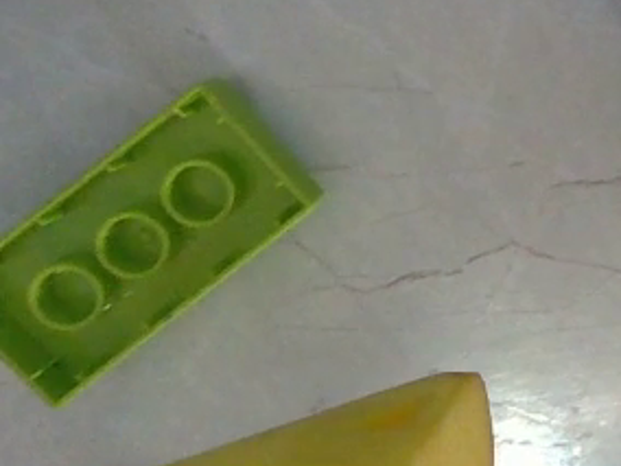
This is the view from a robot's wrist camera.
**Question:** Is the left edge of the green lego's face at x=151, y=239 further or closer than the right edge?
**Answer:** Further.

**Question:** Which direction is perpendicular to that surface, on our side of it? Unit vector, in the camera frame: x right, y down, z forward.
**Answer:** x=-0.29, y=0.26, z=-0.92

